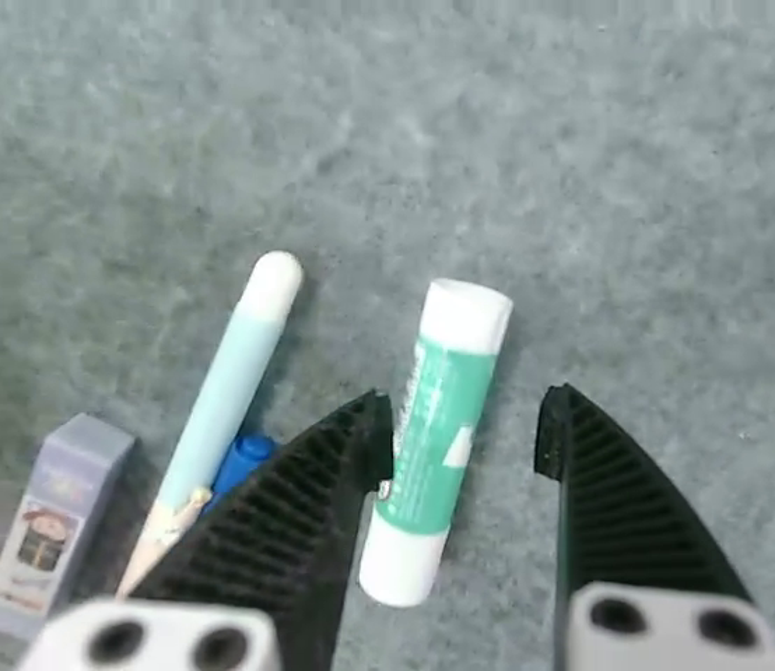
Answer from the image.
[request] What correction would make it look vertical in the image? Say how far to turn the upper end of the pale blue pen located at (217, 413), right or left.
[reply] turn it 24° left
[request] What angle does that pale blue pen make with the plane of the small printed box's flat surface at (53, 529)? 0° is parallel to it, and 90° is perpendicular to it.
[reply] 0°
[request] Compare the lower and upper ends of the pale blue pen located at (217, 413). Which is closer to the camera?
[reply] the upper end
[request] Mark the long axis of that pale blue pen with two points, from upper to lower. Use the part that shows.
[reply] (289, 253) and (134, 599)
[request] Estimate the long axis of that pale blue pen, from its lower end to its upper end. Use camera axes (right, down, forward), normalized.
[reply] x=0.43, y=-0.87, z=-0.24
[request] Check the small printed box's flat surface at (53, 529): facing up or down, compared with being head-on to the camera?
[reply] down
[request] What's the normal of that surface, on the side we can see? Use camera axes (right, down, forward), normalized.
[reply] x=-0.02, y=0.26, z=-0.97
